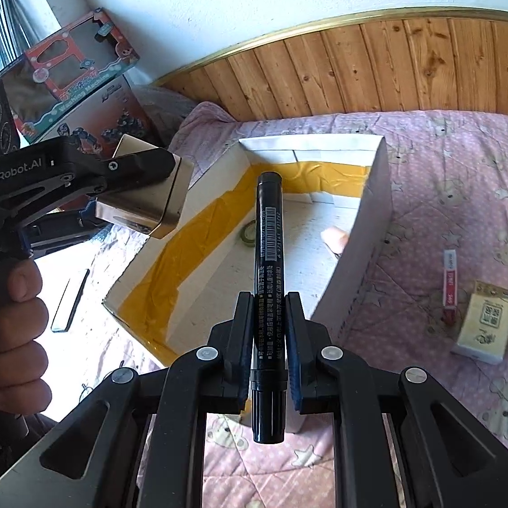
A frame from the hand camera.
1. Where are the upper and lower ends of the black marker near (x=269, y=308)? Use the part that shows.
(x=268, y=171) and (x=270, y=443)
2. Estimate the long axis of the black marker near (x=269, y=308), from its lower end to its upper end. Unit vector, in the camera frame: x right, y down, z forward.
[0.02, -0.92, 0.40]
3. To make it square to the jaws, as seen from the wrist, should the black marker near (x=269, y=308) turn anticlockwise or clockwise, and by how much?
0 degrees
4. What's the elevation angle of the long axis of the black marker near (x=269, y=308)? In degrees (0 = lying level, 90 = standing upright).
15 degrees
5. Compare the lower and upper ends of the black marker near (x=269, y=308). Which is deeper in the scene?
upper
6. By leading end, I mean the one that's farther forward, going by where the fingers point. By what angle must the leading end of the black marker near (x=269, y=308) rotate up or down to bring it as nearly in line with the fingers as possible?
turn it 46 degrees down
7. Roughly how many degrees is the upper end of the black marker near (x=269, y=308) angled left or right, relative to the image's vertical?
0 degrees
